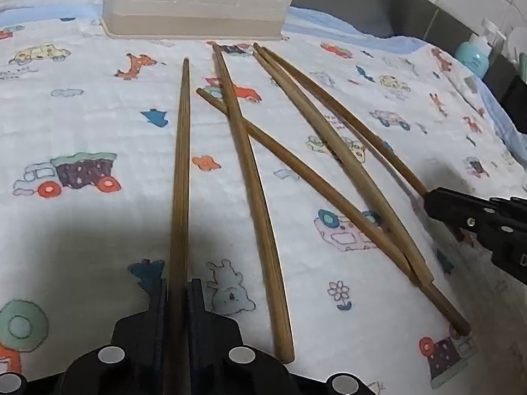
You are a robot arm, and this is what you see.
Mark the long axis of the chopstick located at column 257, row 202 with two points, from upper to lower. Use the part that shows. column 214, row 43 and column 287, row 363
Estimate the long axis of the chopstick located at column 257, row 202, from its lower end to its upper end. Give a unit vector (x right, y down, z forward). x=-0.20, y=-0.78, z=0.59
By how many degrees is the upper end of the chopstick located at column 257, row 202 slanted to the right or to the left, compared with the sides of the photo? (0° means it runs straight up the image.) 13° to the left
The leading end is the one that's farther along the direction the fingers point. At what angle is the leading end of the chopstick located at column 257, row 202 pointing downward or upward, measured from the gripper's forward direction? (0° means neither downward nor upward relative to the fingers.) 37° upward
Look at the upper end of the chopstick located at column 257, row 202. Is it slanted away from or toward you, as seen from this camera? Away from me
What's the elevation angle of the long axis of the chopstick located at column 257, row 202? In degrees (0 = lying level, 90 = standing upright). 1°
